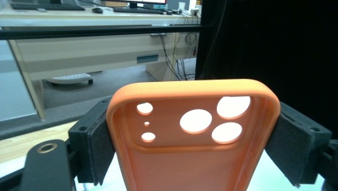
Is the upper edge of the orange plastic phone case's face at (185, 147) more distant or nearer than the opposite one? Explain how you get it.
Normal (right, down, forward): x=0.01, y=0.46, z=-0.89
Result: nearer
